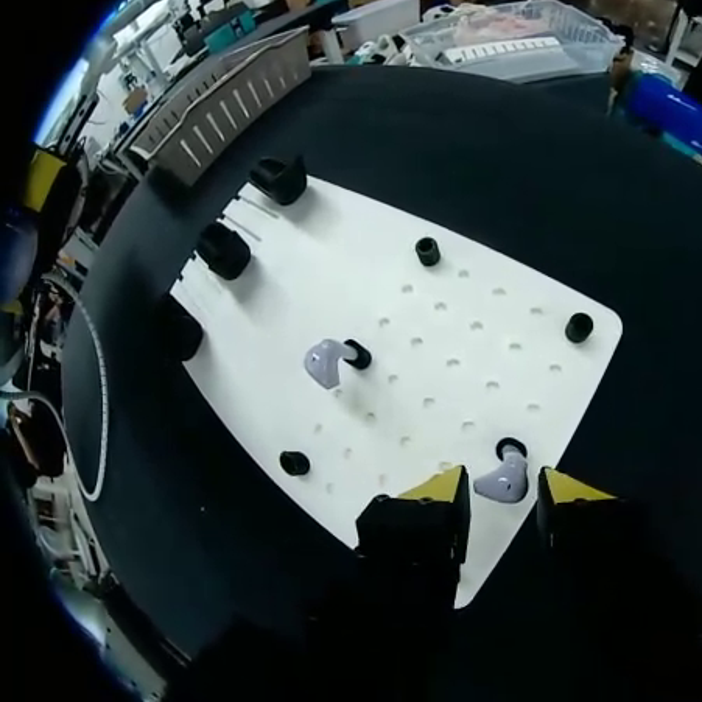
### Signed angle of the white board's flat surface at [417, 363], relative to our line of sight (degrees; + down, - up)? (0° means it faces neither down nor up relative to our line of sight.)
-15

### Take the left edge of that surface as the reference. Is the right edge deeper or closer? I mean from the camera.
closer

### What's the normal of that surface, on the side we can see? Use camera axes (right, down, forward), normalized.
[-0.43, -0.28, -0.86]

